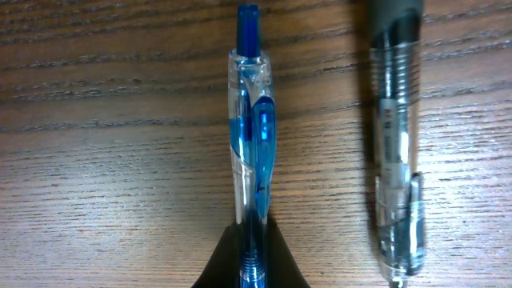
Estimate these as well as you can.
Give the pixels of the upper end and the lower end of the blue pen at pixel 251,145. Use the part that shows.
248,4 and 254,287

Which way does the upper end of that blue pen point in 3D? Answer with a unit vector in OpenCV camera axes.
(-0.02, -0.96, -0.29)

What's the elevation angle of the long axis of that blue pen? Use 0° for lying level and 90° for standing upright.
8 degrees

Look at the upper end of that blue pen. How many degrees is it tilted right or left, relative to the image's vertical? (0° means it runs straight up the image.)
Left by 1 degree

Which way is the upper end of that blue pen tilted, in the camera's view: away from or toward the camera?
Toward the camera

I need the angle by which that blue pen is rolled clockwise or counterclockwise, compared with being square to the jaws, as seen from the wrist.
Counterclockwise by 1 degree

